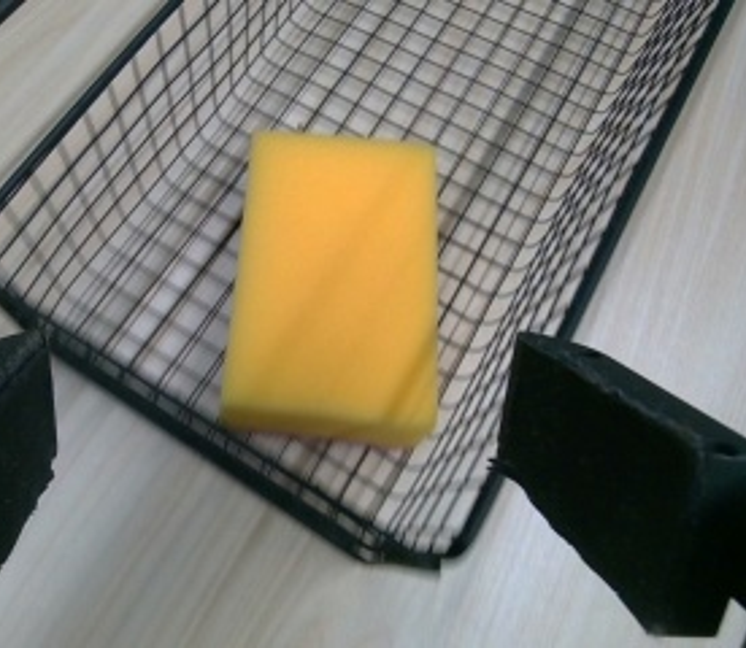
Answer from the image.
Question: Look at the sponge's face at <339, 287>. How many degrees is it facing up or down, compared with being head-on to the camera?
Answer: up by 23 degrees

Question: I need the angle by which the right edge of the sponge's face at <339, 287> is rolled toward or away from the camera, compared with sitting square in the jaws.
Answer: toward the camera by 1 degree

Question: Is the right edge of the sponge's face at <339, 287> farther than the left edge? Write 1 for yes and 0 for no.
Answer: 1

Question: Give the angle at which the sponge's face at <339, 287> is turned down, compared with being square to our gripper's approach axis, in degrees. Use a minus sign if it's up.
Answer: -37

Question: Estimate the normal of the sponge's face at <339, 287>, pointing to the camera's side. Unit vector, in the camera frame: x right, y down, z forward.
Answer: [0.21, -0.33, -0.92]

